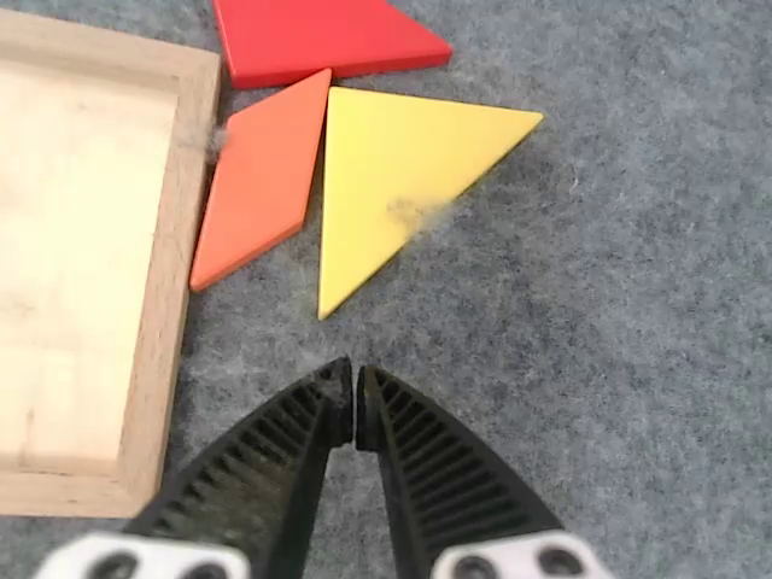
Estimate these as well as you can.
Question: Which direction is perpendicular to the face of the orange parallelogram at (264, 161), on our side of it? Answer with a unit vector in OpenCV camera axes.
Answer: x=0.27, y=-0.26, z=-0.93

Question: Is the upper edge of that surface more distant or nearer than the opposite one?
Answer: more distant

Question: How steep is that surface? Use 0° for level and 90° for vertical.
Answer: 7 degrees

